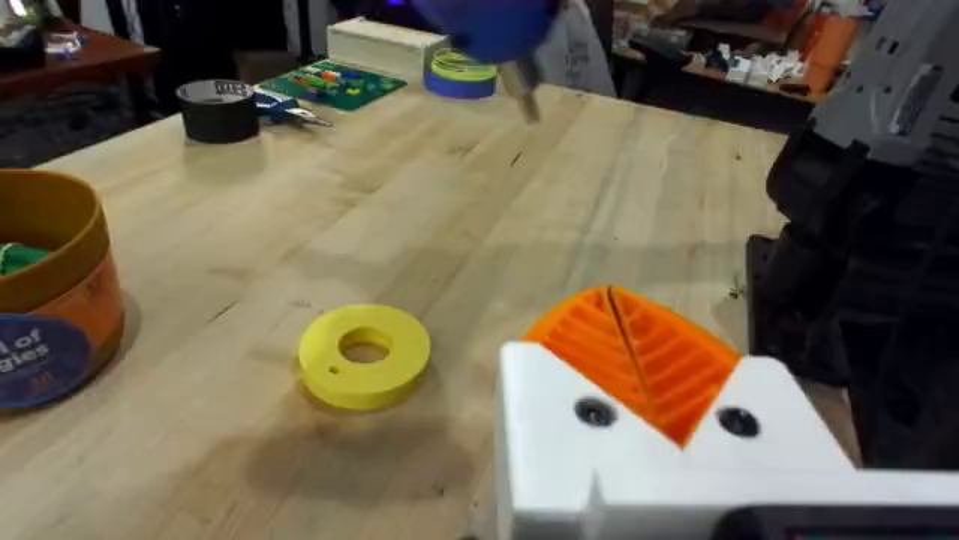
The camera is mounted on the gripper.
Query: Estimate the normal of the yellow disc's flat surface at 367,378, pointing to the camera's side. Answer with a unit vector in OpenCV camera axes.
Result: [0.10, -0.80, -0.59]
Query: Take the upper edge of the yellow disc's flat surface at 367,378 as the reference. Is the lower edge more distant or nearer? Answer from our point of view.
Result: nearer
